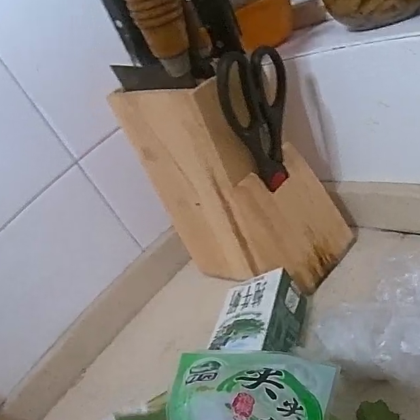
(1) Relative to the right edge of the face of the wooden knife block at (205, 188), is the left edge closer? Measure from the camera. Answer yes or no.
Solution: No.
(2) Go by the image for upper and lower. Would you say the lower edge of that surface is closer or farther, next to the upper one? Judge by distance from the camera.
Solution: Farther.
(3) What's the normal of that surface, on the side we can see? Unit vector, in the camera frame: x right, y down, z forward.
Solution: [-0.63, 0.61, -0.48]
